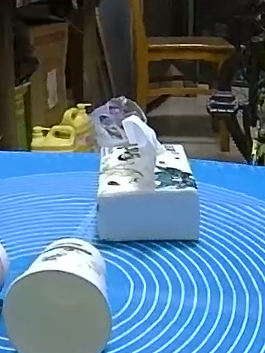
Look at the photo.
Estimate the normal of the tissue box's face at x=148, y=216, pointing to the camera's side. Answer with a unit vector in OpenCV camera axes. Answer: x=0.02, y=0.30, z=-0.95
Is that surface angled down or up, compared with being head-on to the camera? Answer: Down
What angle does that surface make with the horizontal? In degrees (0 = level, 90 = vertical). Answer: 87 degrees
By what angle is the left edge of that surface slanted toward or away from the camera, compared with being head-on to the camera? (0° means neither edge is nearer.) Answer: 3 degrees toward the camera
